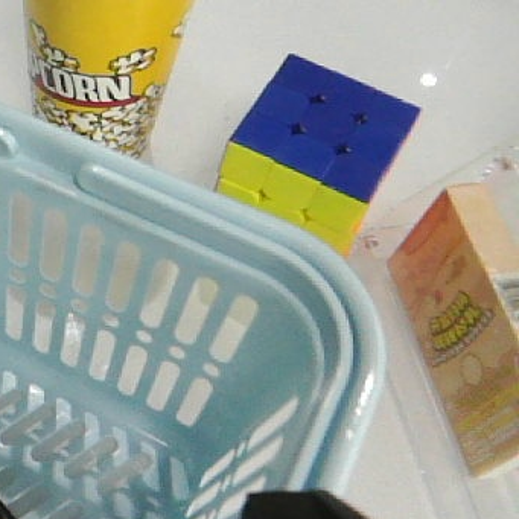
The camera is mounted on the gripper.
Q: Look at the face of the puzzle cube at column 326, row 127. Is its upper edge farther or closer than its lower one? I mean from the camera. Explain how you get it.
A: Normal (right, down, forward): (0.27, -0.53, -0.80)
Result: Farther.
